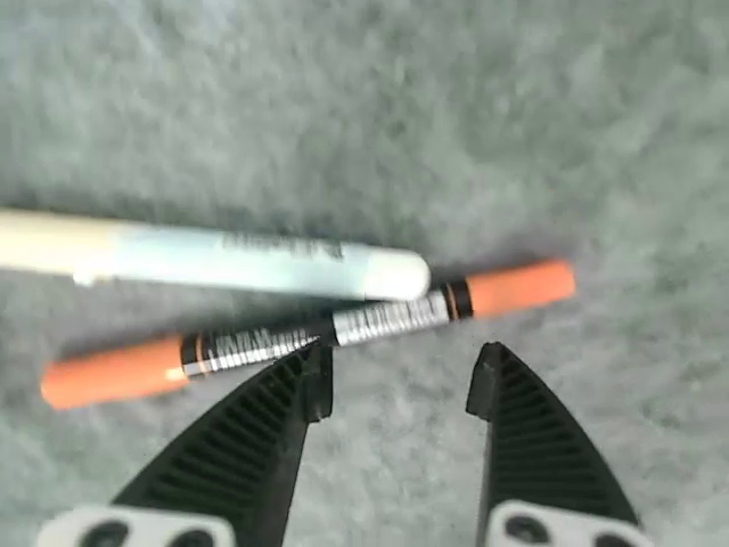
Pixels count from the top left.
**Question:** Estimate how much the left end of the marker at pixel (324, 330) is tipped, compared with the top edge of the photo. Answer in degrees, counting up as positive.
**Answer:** -12

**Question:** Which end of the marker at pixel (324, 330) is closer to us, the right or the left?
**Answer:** Right

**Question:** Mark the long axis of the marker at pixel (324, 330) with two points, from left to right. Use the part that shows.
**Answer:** (41, 391) and (574, 276)

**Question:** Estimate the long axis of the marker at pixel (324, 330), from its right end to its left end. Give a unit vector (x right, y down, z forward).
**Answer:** x=-0.97, y=0.22, z=0.14

